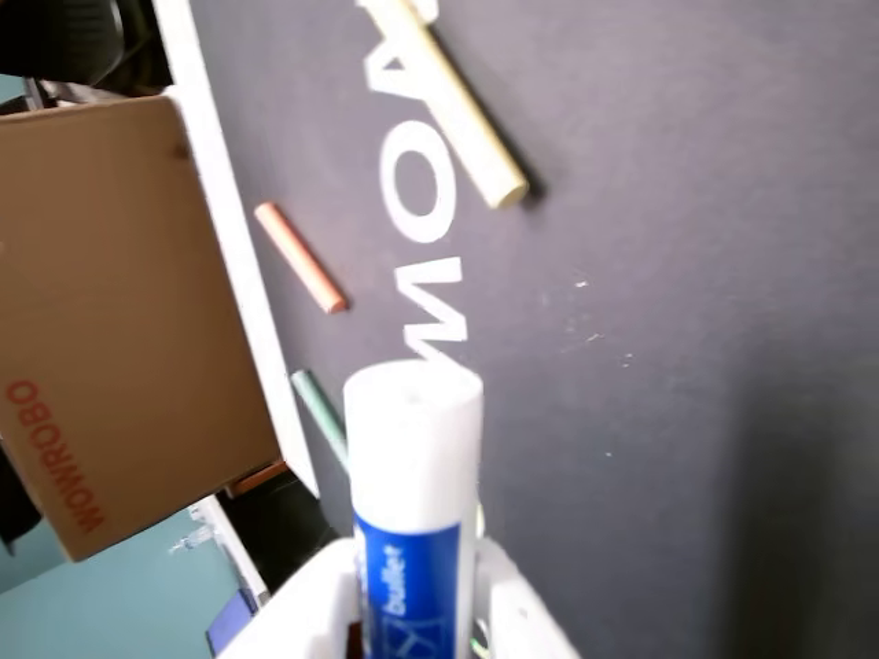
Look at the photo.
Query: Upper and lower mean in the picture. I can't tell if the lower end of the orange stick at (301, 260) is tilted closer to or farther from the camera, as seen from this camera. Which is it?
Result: Closer to the camera.
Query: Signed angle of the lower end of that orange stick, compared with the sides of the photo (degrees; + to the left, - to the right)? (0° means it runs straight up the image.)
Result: -36
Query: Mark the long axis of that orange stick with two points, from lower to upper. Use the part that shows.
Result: (339, 312) and (261, 204)
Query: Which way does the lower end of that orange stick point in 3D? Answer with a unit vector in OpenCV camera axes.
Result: x=0.58, y=0.70, z=-0.41
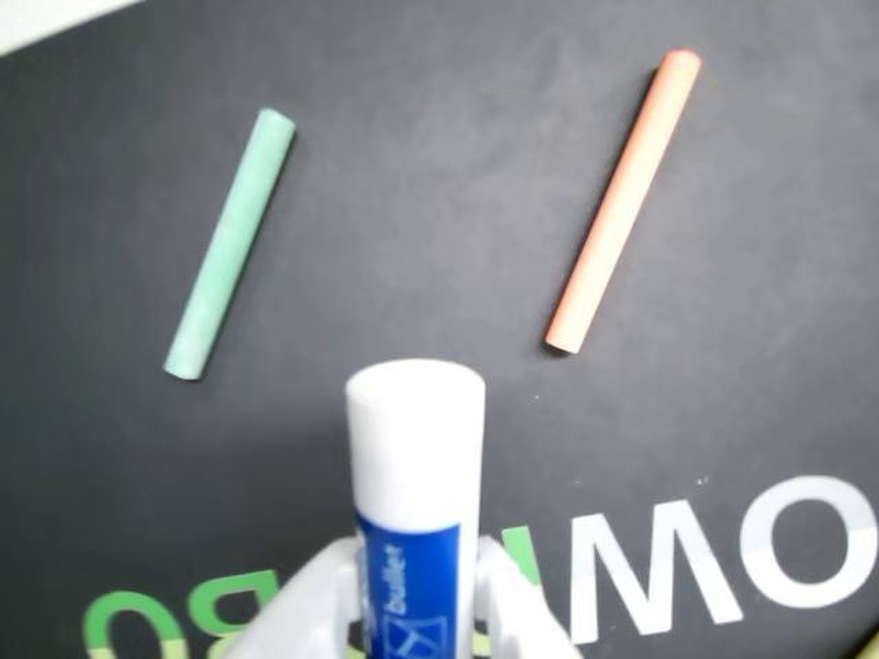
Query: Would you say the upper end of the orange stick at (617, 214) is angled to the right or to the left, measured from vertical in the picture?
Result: To the right.
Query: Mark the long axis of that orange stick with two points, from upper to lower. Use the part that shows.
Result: (686, 49) and (560, 348)
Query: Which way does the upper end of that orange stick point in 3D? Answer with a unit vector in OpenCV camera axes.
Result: x=0.34, y=-0.93, z=-0.15
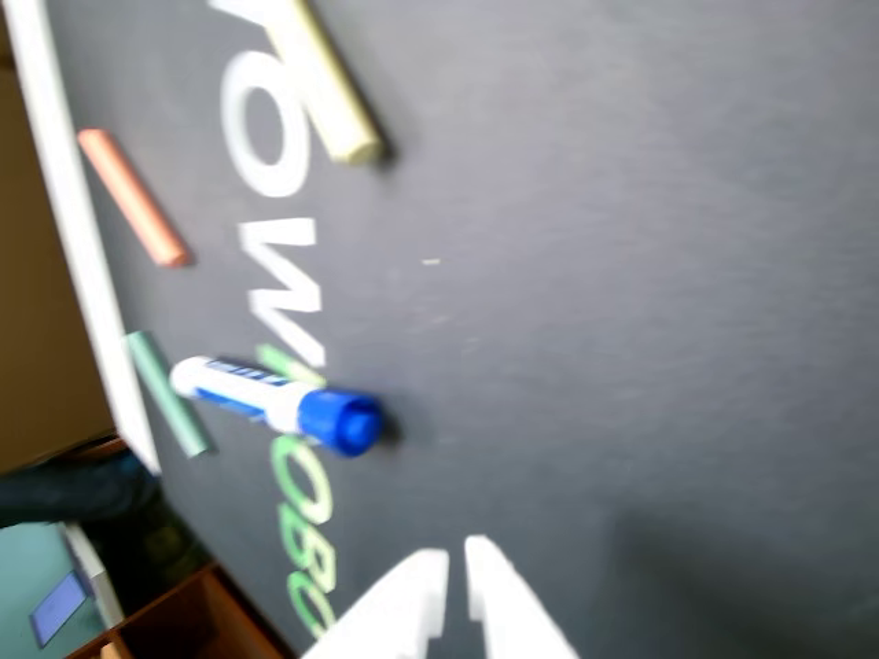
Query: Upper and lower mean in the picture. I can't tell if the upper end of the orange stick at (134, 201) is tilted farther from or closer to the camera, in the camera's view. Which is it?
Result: Farther from the camera.
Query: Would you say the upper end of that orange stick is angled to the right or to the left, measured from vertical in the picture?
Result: To the left.
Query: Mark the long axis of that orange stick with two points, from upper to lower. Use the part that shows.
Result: (86, 128) and (178, 266)
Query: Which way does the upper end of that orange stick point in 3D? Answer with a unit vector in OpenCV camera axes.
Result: x=-0.62, y=-0.75, z=0.24
